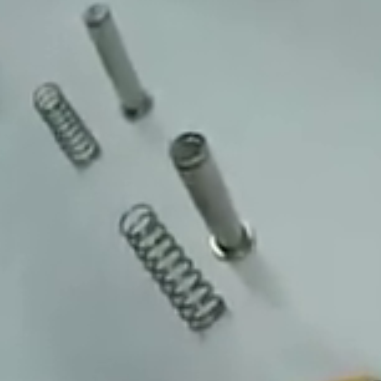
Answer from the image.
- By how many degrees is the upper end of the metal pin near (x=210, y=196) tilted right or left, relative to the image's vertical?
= Left by 26 degrees.
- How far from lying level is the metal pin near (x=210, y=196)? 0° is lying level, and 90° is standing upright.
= 89 degrees.
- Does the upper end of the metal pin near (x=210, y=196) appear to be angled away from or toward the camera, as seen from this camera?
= Toward.
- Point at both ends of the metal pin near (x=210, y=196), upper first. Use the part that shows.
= (x=181, y=135) and (x=241, y=257)
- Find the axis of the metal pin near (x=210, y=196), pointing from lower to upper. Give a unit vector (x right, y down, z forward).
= [-0.30, -0.54, -0.79]
